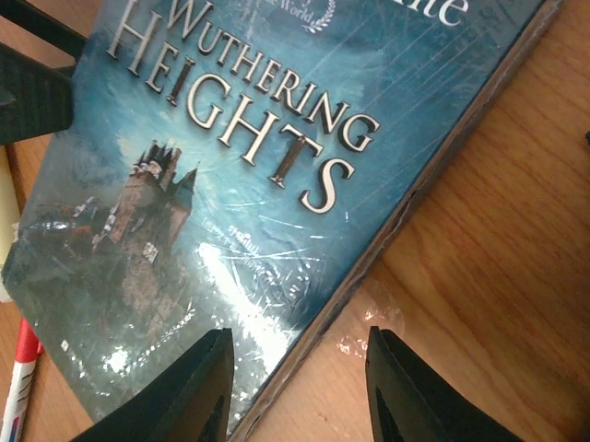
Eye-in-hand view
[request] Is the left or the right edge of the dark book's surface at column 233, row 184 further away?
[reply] left
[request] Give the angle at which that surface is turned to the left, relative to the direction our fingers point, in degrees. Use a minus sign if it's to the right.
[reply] 28
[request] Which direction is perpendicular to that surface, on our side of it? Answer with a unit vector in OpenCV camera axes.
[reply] (-0.46, 0.02, -0.89)
